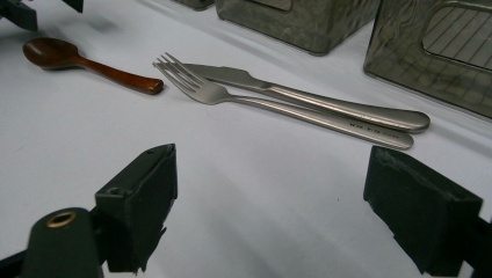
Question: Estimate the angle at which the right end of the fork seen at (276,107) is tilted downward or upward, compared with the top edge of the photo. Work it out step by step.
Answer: Ends: right (413,142); left (150,76)
Result: 14° down.

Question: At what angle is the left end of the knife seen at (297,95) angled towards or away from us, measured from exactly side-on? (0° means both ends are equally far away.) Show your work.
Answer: Ends: left (183,65); right (426,131)
Axis, right to left (right, down, forward): x=-0.85, y=-0.32, z=0.41
Result: 20° away.

